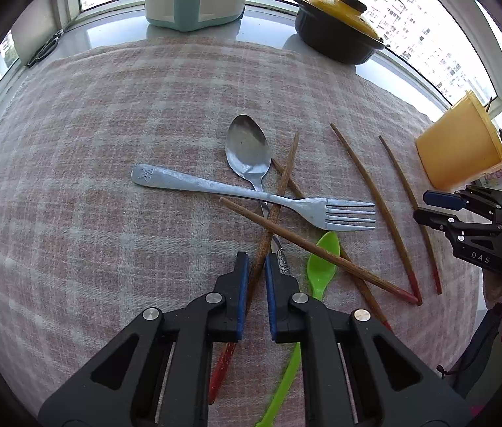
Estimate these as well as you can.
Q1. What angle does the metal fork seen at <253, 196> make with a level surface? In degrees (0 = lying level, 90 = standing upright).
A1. 5°

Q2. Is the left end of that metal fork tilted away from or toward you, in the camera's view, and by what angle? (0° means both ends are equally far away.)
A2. 5° toward me

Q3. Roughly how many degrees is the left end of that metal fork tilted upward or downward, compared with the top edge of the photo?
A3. 12° upward

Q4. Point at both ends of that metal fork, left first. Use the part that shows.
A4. <132, 170> and <374, 224>

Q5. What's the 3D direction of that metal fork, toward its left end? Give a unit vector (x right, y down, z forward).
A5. (-0.98, -0.21, -0.07)

